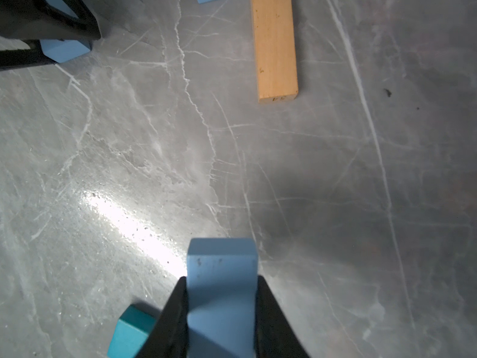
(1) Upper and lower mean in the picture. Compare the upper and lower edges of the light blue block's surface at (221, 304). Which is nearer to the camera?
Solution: upper
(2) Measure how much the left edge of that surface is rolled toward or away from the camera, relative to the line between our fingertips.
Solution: 2° away
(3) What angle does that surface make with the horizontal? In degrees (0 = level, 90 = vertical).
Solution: 7°
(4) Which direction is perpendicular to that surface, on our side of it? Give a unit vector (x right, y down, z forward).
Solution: (0.11, 0.14, -0.98)
